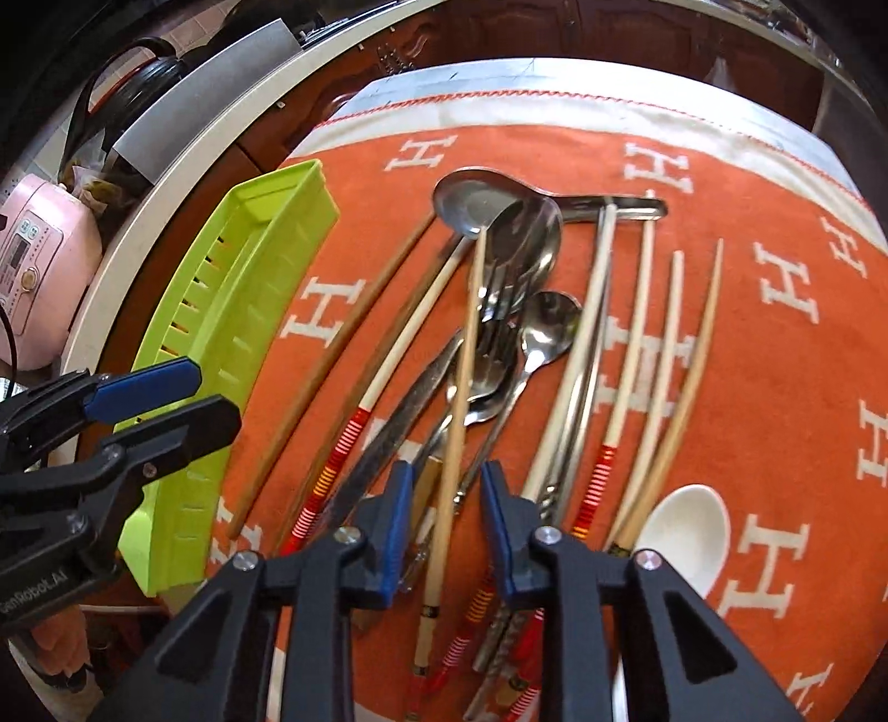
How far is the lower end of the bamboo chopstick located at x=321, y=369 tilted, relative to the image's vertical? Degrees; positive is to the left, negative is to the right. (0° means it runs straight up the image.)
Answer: 32
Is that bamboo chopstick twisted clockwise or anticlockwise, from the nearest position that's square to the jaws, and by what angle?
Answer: 34 degrees clockwise.
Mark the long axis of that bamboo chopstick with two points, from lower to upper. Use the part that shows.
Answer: x=230, y=538 and x=435, y=213
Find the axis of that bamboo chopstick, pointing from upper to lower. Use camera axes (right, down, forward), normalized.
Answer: x=-0.52, y=0.83, z=-0.19
